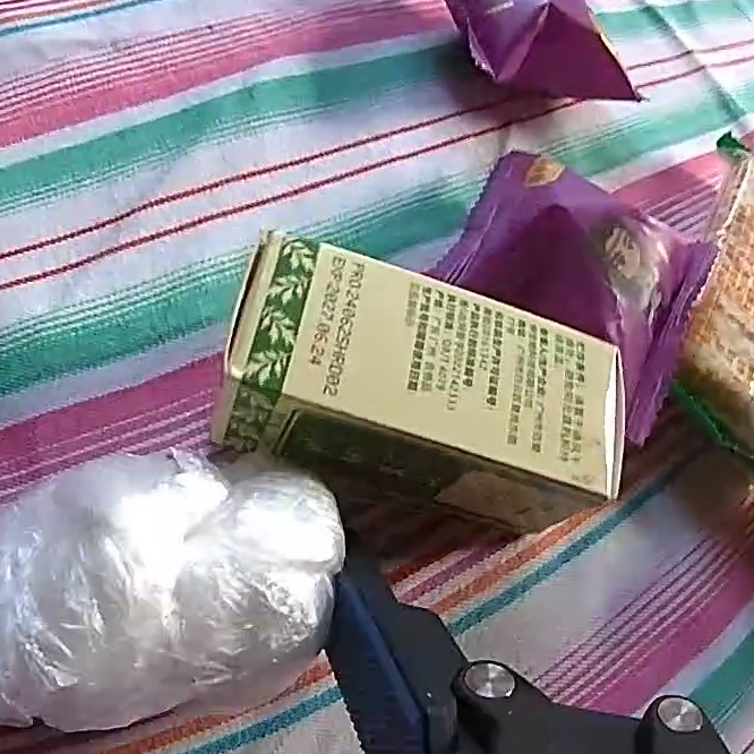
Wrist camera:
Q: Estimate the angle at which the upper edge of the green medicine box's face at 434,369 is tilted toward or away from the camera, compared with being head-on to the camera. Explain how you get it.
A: Normal (right, down, forward): [0.29, -0.38, -0.88]
Result: 25° away
